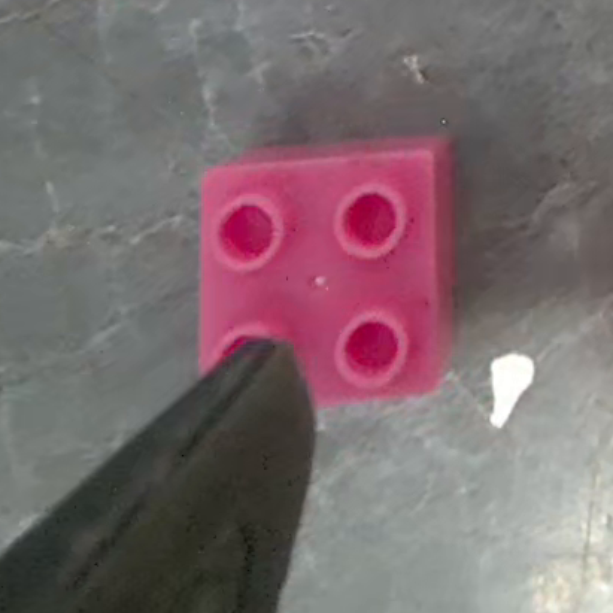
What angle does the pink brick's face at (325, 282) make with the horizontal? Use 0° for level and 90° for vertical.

4 deg

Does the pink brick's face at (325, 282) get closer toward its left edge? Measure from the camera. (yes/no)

No

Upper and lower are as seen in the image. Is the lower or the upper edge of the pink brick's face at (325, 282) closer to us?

Upper

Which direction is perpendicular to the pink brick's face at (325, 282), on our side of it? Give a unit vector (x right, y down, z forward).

(-0.21, 0.20, -0.96)

